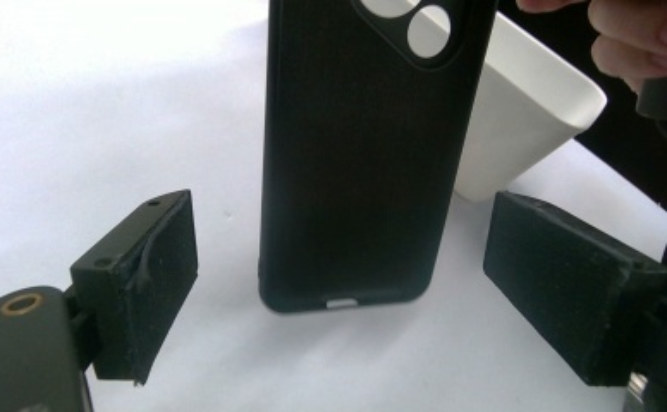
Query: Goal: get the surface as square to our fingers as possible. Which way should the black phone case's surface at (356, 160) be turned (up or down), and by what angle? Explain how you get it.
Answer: Normal (right, down, forward): (0.34, 0.35, -0.87)
Fingers: (-0.08, -0.30, 0.95)
Result: turn it up by 4°
